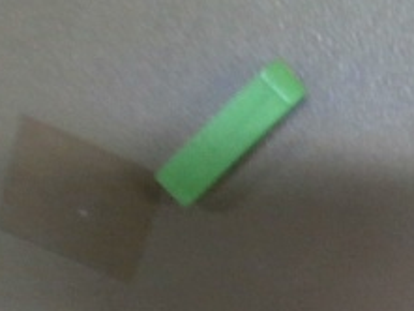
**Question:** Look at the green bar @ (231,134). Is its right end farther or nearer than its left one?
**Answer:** nearer

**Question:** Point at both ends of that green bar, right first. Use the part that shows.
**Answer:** (294,74) and (170,193)

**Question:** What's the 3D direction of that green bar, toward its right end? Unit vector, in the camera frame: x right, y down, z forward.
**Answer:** [0.72, -0.66, -0.22]

